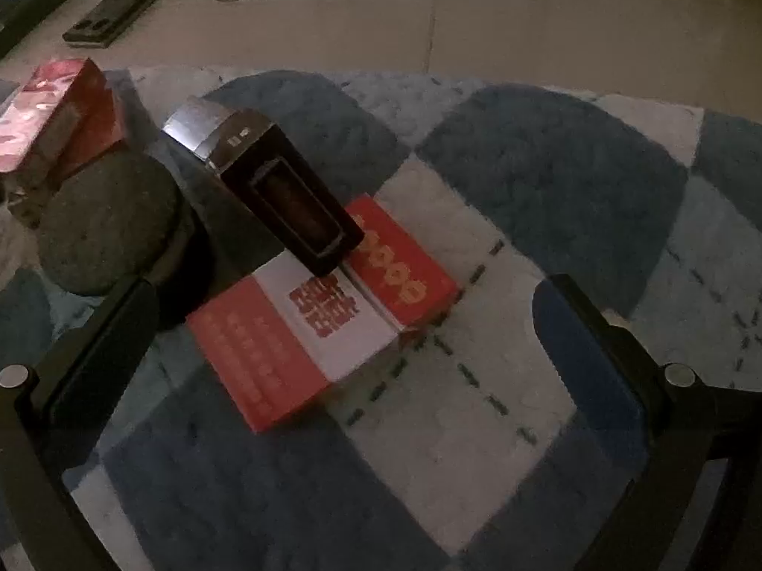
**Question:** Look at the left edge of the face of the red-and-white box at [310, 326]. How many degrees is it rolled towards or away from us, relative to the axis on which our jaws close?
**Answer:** 6° away

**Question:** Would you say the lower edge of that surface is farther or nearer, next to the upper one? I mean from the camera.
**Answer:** nearer

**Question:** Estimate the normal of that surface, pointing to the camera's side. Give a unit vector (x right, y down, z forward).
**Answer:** [-0.02, -0.31, -0.95]

